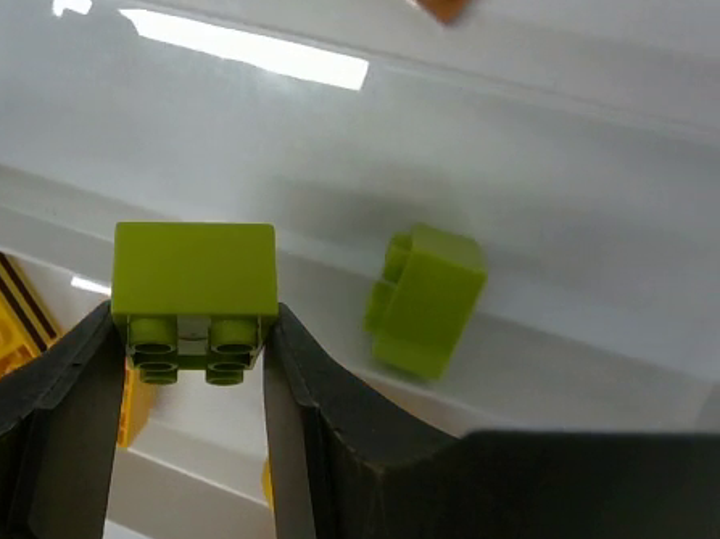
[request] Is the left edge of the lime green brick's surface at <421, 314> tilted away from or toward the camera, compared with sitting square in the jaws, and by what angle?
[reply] Away from the camera by 17 degrees.
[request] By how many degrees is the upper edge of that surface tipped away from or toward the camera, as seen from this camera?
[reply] Toward the camera by 20 degrees.
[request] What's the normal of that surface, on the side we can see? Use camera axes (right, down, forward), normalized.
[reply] x=-0.09, y=0.27, z=-0.96
